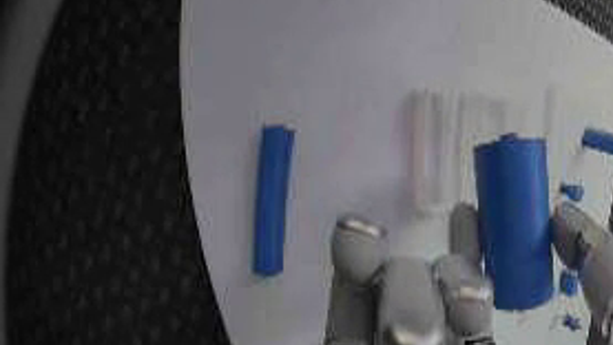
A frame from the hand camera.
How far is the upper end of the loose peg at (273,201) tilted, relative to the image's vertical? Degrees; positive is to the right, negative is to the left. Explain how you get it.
Ends: upper (282,125); lower (270,277)
Result: 5
